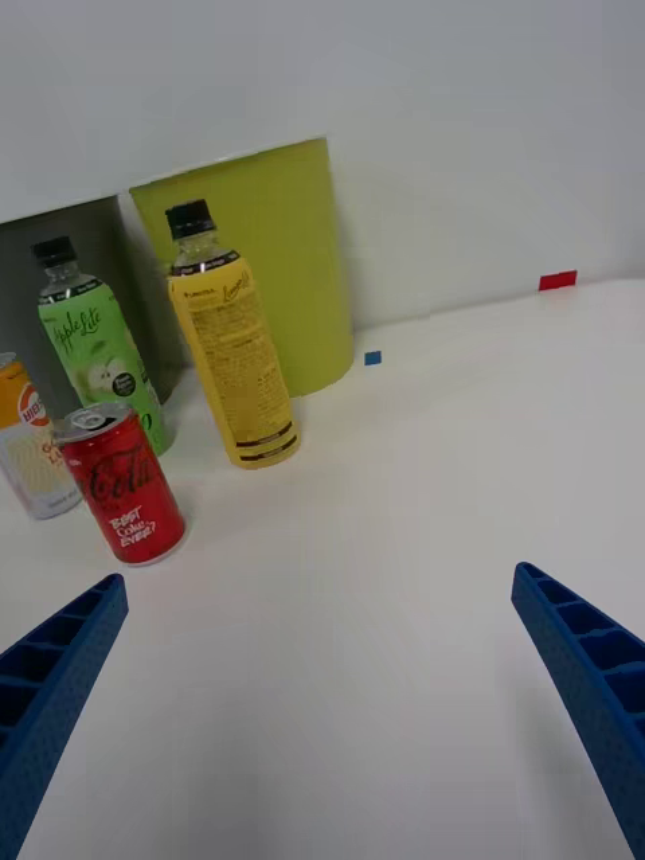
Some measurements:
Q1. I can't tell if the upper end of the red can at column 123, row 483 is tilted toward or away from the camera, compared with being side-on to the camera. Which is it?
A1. toward

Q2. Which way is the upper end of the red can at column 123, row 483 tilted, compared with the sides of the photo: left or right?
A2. left

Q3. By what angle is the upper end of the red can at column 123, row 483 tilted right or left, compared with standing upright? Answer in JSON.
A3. {"direction": "right", "degrees": 2}

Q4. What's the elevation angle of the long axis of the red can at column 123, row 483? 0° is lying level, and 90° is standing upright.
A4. 86°

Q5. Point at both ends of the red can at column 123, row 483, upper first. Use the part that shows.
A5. column 90, row 406 and column 156, row 559

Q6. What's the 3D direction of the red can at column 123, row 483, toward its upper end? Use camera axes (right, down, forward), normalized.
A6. [-0.21, -0.89, -0.41]

